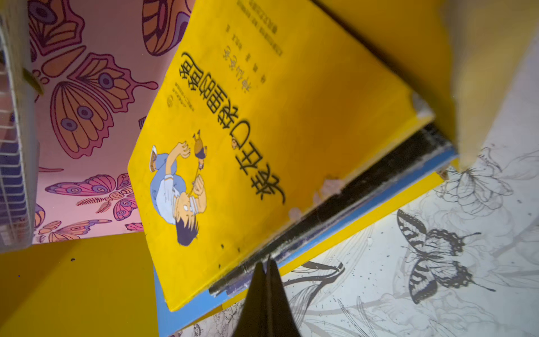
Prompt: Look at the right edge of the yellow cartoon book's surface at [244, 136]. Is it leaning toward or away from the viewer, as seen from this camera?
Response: Toward the viewer

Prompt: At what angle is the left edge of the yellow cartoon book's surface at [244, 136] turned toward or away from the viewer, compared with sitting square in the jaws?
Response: Away from the viewer by 42 degrees

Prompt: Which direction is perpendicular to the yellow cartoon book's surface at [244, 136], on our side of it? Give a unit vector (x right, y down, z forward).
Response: x=-0.64, y=0.03, z=-0.77

